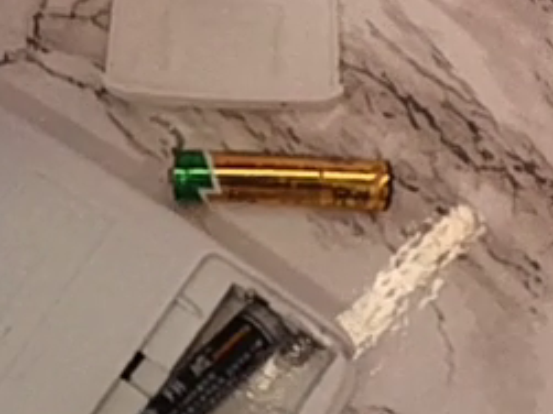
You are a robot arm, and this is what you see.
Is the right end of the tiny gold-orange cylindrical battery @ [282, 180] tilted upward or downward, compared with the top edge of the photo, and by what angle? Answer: downward by 5°
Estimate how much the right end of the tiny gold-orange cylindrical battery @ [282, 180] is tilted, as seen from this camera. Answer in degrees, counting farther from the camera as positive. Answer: 6
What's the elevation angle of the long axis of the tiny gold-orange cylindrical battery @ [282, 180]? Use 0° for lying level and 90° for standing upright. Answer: 2°
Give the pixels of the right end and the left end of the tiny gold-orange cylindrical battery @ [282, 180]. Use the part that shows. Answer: [391, 191] and [173, 173]
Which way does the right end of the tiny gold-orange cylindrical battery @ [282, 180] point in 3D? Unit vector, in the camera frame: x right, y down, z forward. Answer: (0.99, 0.07, 0.10)
